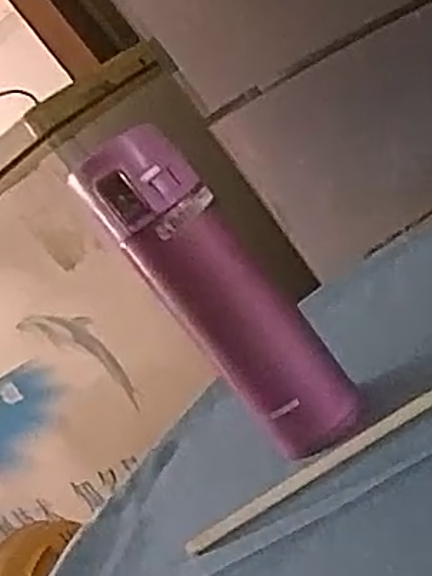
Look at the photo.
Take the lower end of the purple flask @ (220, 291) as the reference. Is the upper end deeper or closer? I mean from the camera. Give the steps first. Ends: upper (109, 139); lower (329, 446)
Axis, lower to upper (right, down, forward): [-0.56, -0.79, -0.26]
Result: closer
